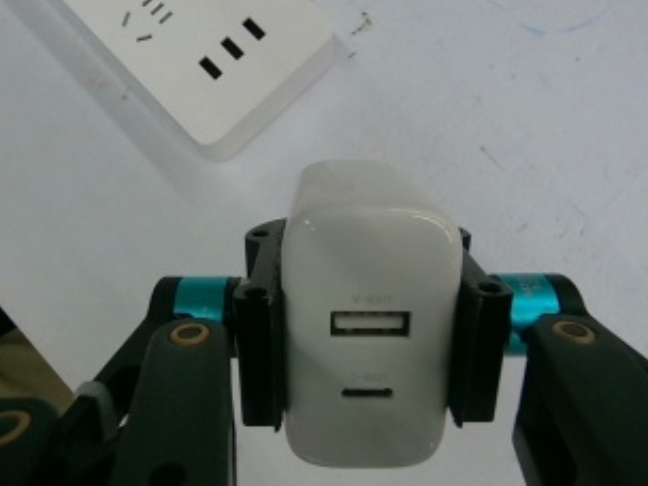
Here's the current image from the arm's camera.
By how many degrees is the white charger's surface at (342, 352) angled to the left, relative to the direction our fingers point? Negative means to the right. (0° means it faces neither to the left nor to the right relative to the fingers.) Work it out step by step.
Normal (right, down, forward): [0.03, 0.31, -0.95]
Fingers: [-0.04, -0.33, 0.94]
Result: 1
